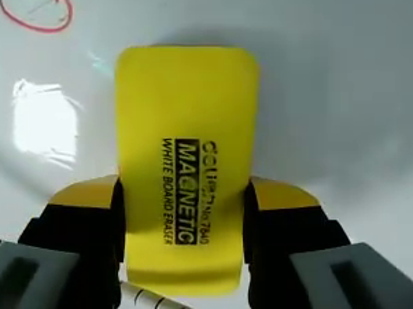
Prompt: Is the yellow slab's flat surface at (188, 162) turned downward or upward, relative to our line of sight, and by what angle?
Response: 22° down

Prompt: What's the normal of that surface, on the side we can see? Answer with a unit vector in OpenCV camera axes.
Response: (0.06, 0.35, -0.94)

